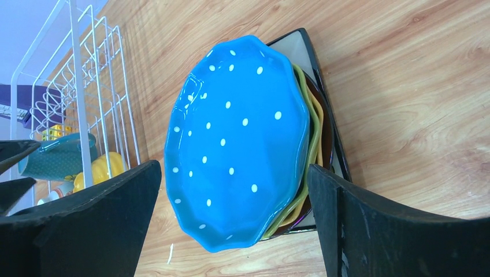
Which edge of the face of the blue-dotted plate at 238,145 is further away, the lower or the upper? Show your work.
Normal (right, down, forward): (-0.72, -0.15, -0.68)
Result: the upper edge
